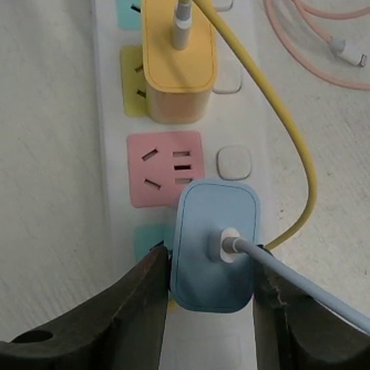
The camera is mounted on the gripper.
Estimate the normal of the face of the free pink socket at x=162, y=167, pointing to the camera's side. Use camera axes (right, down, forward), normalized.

[0.05, -0.16, -0.99]

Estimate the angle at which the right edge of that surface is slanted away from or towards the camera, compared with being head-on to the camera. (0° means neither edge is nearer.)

0 deg

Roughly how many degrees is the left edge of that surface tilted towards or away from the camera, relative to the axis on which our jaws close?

towards by 9 deg

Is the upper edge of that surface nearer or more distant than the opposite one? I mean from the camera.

more distant

